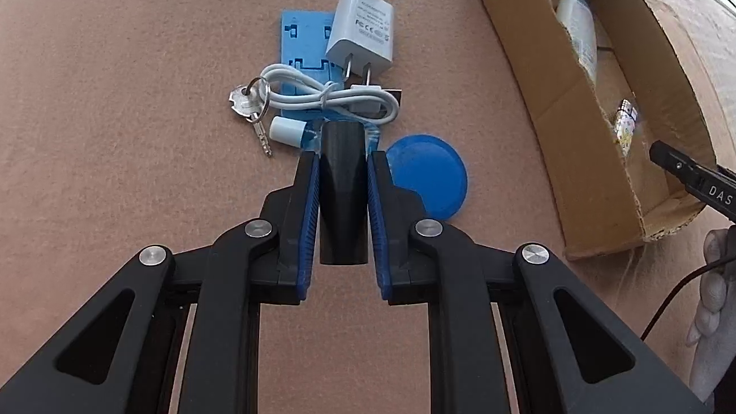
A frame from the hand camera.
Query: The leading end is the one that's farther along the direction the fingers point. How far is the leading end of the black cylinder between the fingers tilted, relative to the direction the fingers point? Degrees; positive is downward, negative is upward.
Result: -51
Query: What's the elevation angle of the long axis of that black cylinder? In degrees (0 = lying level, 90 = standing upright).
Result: 9°.
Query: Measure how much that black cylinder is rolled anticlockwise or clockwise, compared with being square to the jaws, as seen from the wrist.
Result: 2° anticlockwise.
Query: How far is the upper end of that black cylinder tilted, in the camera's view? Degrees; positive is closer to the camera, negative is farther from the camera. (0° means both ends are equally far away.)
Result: -4
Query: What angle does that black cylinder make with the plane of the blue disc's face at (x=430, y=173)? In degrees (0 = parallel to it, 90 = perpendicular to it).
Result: 9°.
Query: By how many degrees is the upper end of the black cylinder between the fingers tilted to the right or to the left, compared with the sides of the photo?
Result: 1° left.
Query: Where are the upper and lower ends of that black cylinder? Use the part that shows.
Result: (x=341, y=121) and (x=344, y=265)
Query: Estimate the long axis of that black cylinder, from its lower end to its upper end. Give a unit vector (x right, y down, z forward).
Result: x=-0.04, y=-1.00, z=0.02
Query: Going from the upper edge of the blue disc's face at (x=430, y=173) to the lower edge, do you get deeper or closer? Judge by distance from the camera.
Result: Closer.
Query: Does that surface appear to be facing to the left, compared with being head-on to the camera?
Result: No.
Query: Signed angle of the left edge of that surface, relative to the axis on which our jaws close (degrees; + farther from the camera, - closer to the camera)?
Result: -8
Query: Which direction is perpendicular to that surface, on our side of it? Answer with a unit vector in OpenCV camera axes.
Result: x=0.22, y=-0.19, z=-0.96
